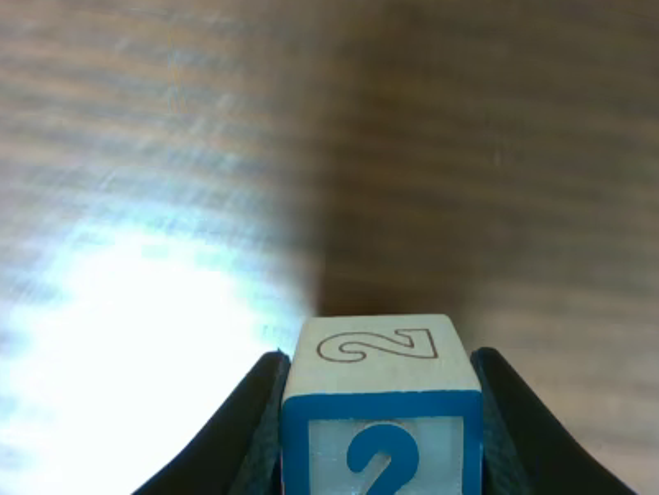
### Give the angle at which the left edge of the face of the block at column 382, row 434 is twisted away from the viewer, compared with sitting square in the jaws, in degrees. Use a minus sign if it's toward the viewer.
-3

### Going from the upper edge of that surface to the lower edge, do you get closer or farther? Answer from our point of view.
farther

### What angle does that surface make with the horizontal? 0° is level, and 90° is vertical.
8°

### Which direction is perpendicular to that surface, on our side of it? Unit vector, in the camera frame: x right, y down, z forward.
(-0.03, 0.18, -0.98)

